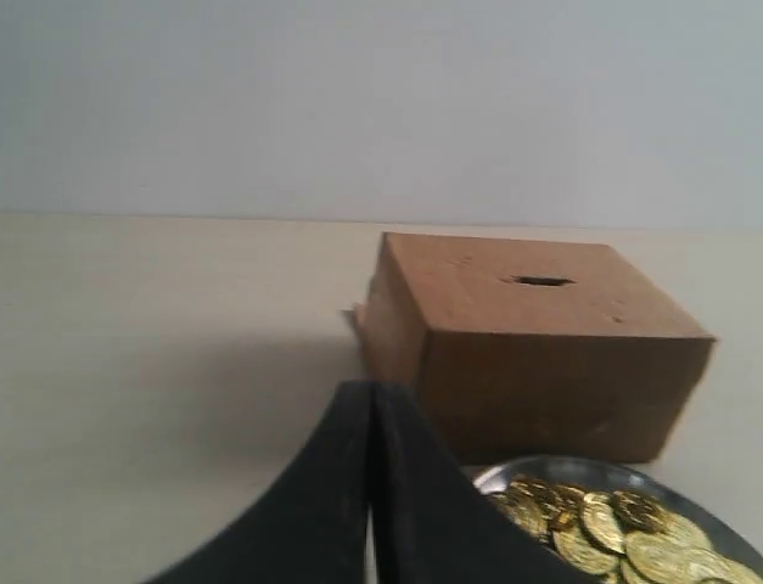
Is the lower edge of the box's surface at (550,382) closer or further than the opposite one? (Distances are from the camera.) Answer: further
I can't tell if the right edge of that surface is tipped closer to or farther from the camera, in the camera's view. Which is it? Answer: farther
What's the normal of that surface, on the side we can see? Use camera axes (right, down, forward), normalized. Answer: x=0.20, y=0.51, z=-0.84
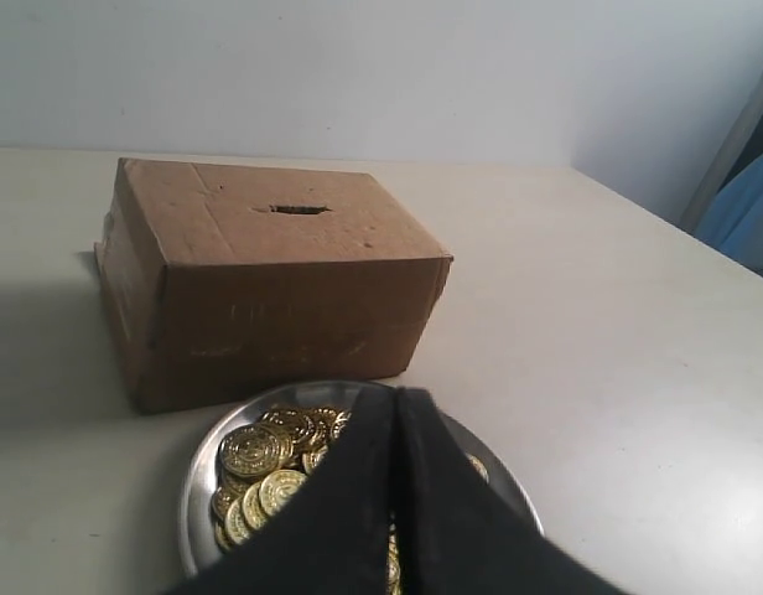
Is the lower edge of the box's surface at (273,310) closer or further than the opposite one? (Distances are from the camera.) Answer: further
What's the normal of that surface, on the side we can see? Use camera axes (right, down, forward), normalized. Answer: x=0.48, y=0.57, z=-0.67
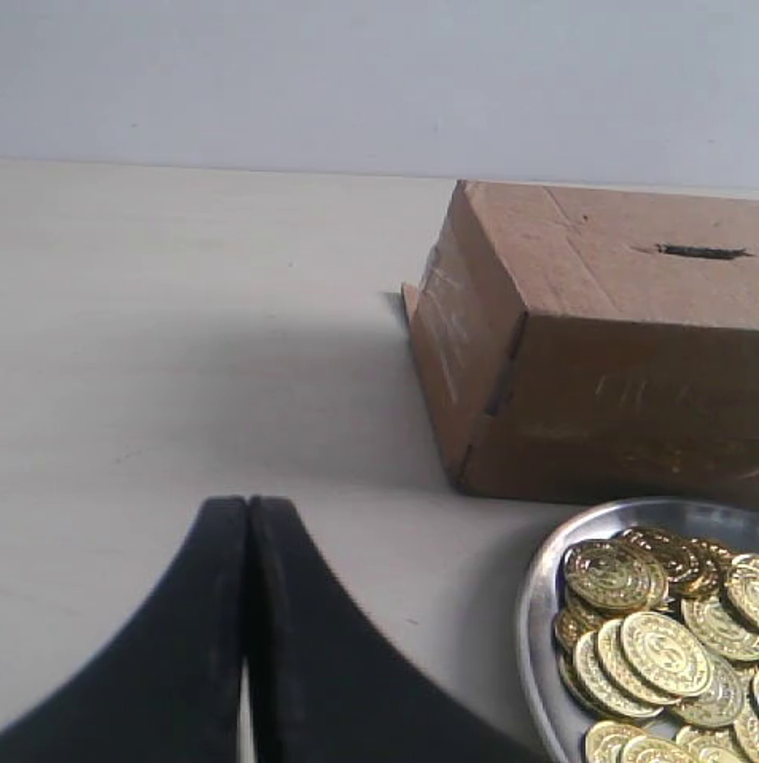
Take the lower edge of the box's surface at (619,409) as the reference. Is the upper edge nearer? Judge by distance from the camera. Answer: yes
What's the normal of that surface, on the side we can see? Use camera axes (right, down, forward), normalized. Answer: x=0.14, y=0.62, z=-0.78
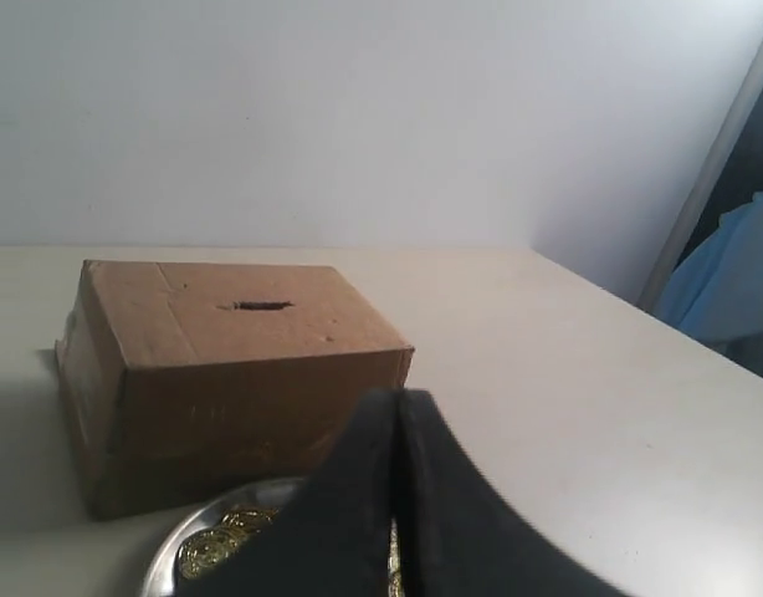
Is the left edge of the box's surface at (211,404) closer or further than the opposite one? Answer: closer
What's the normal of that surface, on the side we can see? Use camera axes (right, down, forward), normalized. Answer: x=0.52, y=0.48, z=-0.70
